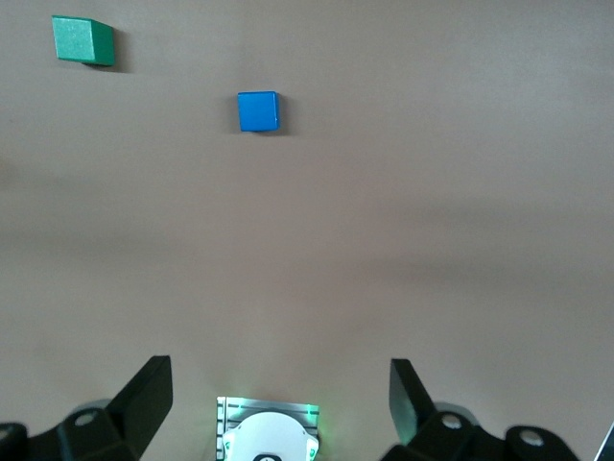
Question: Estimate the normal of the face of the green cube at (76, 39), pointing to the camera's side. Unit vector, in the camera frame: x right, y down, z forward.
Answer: x=0.00, y=0.31, z=-0.95

